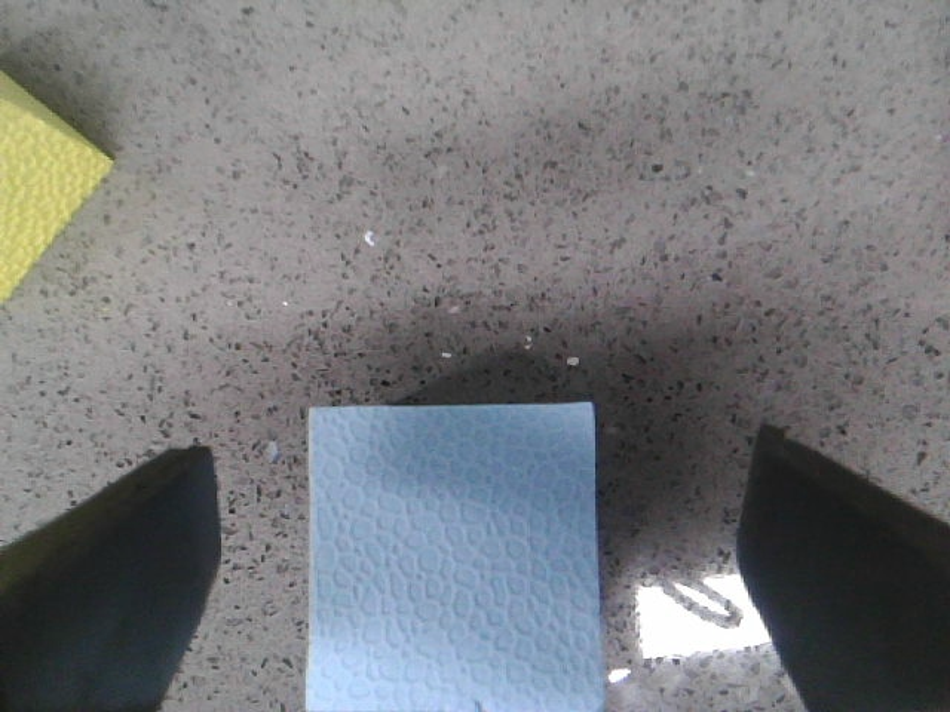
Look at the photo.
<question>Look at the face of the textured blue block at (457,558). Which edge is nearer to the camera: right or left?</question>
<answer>The right edge.</answer>
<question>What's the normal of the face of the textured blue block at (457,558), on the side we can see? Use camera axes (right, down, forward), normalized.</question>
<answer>[-0.12, -0.10, -0.99]</answer>
